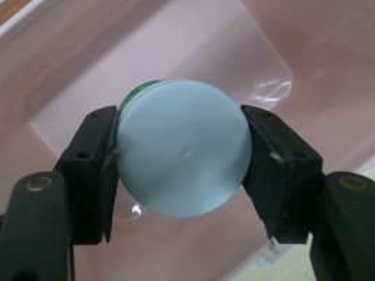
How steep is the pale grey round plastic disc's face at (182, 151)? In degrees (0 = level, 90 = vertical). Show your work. Normal (right, down, forward): x=0.17, y=0.16, z=-0.97
Up: x=0.20, y=0.23, z=-0.95
Result: 4°.
